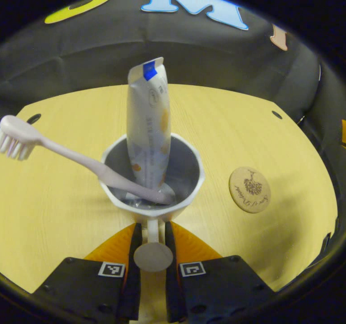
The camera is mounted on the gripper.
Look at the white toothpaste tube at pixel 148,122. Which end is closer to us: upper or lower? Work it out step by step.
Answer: Ends: upper 148,57; lower 148,189
Axis, lower to upper (right, down, forward): (0.11, -0.79, -0.61)
Result: upper
